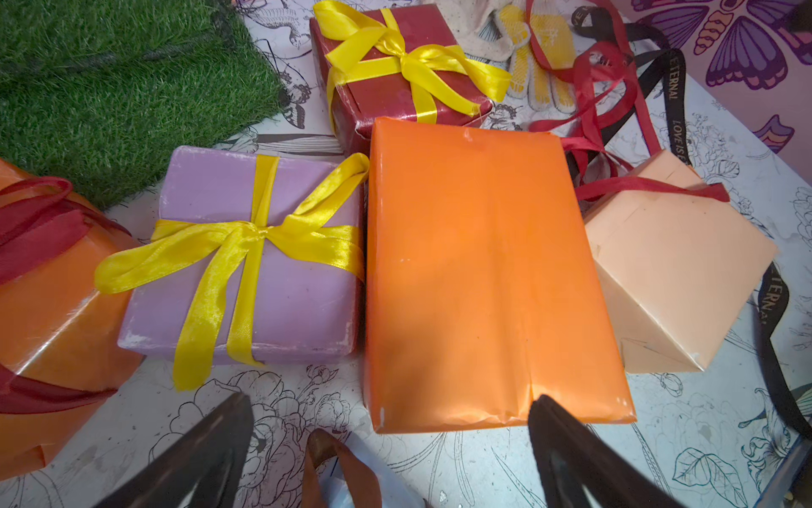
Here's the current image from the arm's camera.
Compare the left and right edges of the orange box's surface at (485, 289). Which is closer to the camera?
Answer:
left
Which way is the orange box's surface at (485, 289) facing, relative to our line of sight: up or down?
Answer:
up
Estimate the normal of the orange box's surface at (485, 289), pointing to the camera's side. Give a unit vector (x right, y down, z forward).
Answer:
x=0.17, y=-0.34, z=-0.93
